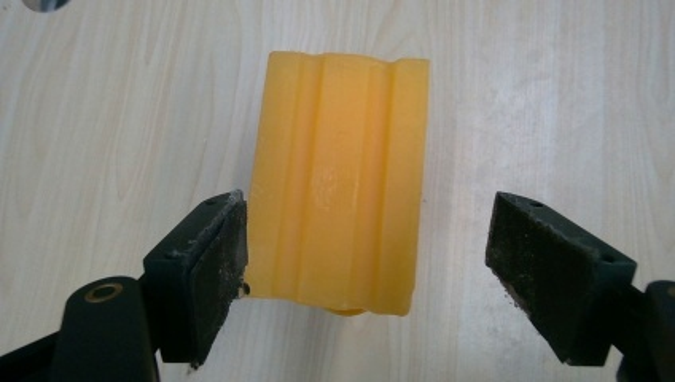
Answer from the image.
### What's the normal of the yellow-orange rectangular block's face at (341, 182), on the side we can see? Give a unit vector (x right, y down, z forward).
[-0.06, -0.14, -0.99]

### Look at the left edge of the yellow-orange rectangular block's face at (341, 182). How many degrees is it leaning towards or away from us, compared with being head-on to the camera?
away from us by 3 deg

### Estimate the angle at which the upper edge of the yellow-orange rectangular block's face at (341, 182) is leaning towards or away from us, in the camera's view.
away from us by 10 deg

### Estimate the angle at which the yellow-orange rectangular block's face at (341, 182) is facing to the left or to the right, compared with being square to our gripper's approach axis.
to the left by 4 deg

